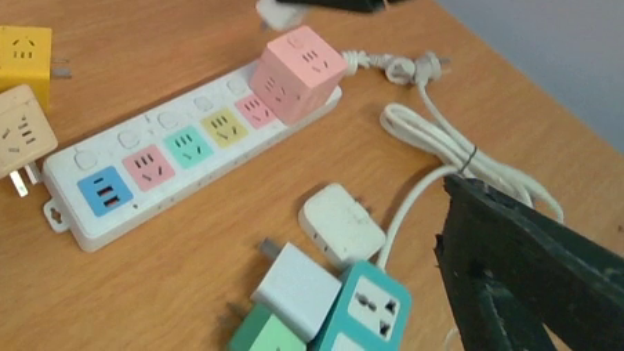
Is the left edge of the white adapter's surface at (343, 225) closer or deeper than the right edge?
Closer
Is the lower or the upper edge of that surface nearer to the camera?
The lower edge
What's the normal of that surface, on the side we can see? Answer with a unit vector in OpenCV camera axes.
x=0.37, y=-0.51, z=-0.78
